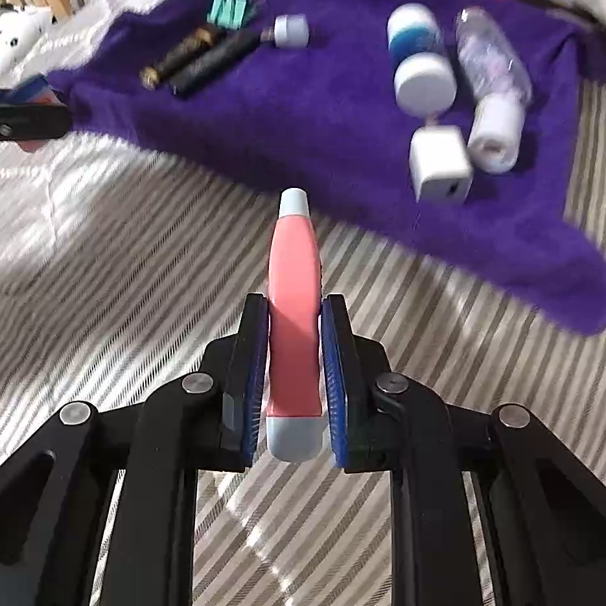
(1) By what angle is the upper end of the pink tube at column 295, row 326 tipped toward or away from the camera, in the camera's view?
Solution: away from the camera by 10°
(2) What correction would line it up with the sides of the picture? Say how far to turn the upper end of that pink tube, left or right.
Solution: 0°
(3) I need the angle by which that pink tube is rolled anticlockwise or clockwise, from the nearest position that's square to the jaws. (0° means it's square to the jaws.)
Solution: 0°
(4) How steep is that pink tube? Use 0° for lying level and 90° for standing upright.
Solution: 7°
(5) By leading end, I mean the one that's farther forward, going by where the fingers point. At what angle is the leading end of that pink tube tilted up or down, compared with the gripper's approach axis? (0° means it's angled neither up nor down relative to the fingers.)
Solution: up by 49°
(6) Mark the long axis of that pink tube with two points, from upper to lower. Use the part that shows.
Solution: column 295, row 188 and column 295, row 461
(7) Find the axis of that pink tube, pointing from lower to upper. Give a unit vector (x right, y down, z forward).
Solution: (-0.01, -0.98, 0.21)
